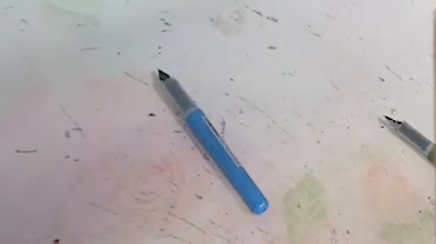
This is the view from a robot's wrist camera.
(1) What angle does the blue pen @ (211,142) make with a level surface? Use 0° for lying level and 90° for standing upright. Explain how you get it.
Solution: Ends: upper (158,71); lower (263,212)
Axis, lower to upper (right, down, forward): x=-0.53, y=-0.70, z=0.48
Up: x=0.14, y=-0.63, z=-0.76
Result: 0 degrees
